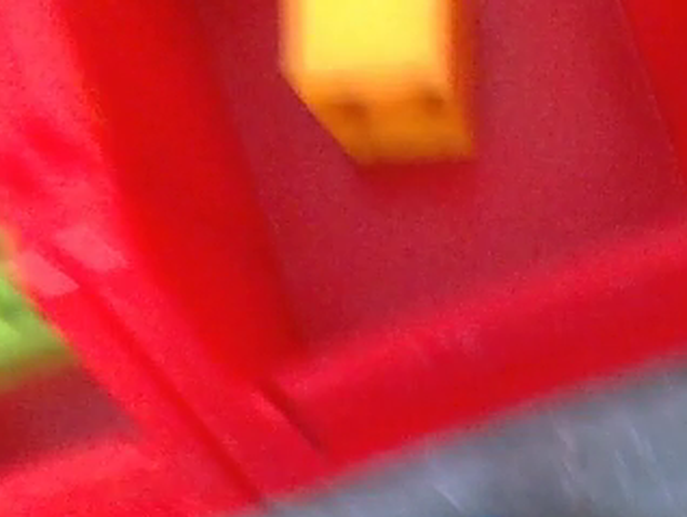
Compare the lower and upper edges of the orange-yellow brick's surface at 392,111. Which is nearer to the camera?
upper
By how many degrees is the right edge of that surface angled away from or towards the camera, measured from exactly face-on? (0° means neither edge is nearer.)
0 degrees
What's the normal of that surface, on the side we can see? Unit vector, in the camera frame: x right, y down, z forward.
x=0.00, y=0.94, z=-0.34
